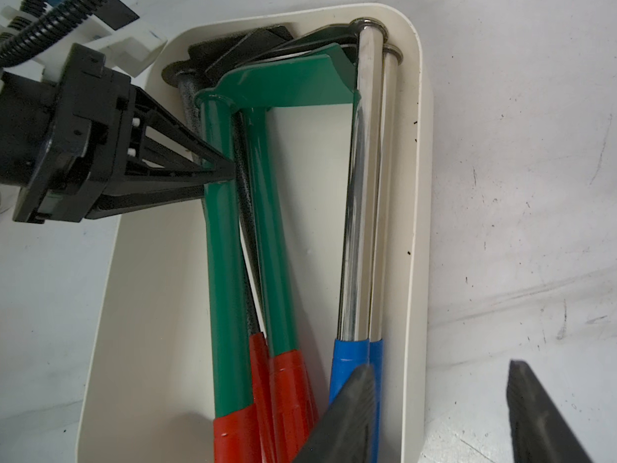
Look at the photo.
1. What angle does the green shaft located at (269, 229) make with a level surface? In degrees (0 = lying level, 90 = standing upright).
4°
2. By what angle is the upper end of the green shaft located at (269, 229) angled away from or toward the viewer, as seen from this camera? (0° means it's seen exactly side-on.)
away by 21°
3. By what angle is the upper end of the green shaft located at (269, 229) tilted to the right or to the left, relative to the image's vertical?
left by 8°
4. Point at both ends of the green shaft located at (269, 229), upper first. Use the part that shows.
(253, 107) and (285, 352)
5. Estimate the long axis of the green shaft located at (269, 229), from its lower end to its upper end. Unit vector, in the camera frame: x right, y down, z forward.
[-0.18, -0.93, 0.31]
